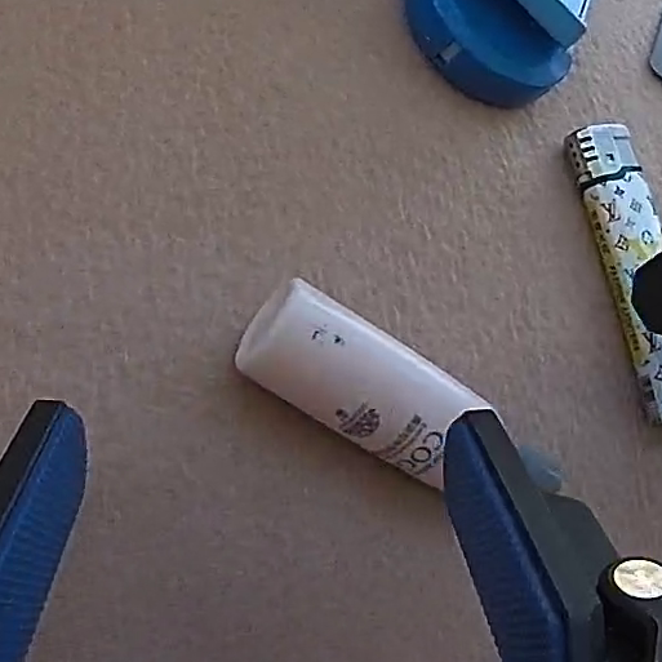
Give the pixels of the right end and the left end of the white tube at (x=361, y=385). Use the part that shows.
(x=465, y=458) and (x=257, y=311)

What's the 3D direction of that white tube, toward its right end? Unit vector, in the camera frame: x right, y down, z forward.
[0.77, 0.56, 0.31]

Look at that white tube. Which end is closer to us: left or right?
Left

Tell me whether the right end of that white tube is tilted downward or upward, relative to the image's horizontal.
Down

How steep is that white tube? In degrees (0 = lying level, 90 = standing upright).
4 degrees

